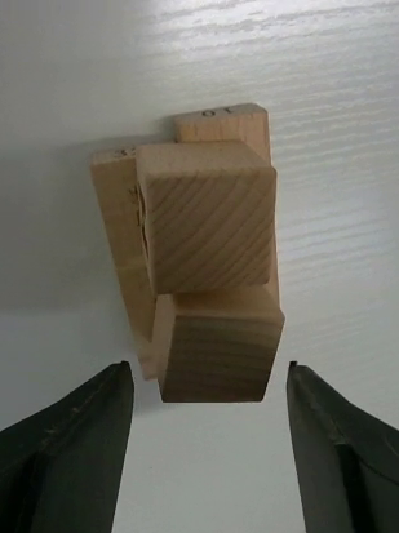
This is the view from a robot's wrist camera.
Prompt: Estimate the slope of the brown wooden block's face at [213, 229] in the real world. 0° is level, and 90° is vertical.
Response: 2°

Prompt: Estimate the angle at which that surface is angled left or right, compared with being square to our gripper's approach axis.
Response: 10° right

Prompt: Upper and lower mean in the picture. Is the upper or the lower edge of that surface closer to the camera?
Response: upper

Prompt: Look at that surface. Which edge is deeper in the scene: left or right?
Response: right

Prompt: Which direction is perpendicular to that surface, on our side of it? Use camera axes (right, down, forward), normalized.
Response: x=0.12, y=0.41, z=-0.90

